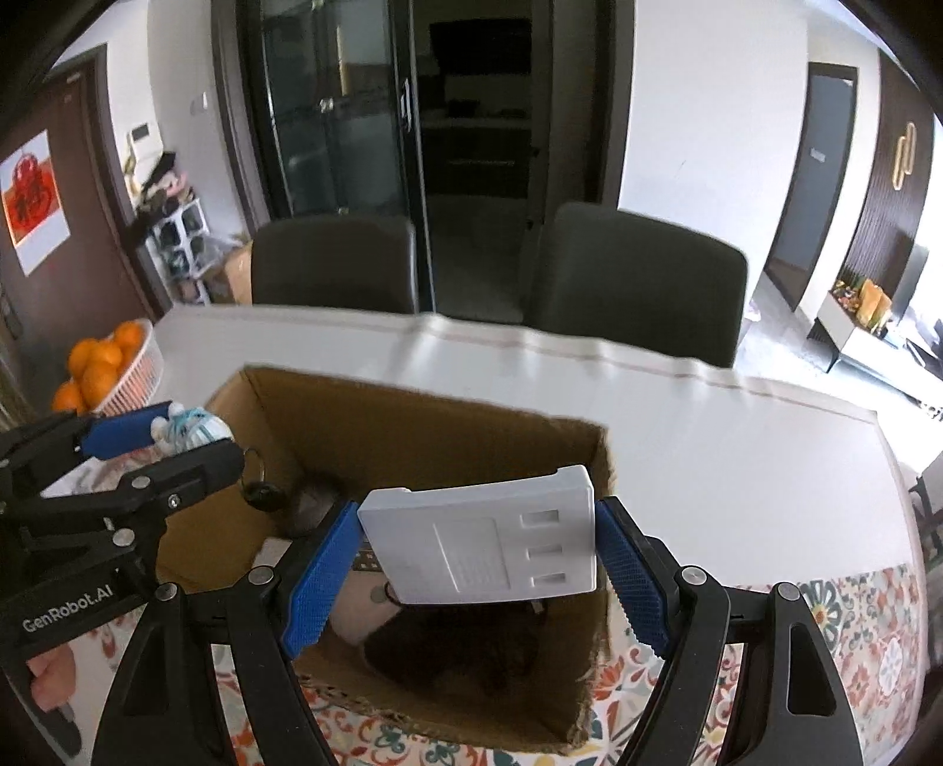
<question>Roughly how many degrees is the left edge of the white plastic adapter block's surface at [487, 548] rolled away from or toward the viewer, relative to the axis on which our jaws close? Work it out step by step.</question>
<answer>Normal (right, down, forward): (-0.09, 0.27, -0.96)
Line between the fingertips: (1.00, 0.00, -0.01)
Result: away by 5°</answer>
